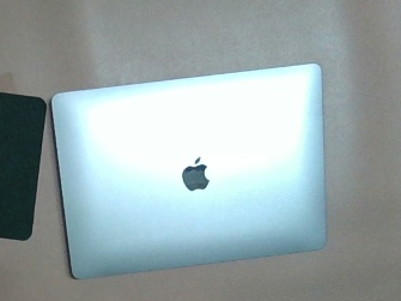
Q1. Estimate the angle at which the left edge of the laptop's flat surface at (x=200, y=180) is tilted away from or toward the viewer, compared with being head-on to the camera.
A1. toward the viewer by 18°

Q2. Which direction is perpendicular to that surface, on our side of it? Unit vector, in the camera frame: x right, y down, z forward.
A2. [0.30, -0.05, -0.95]

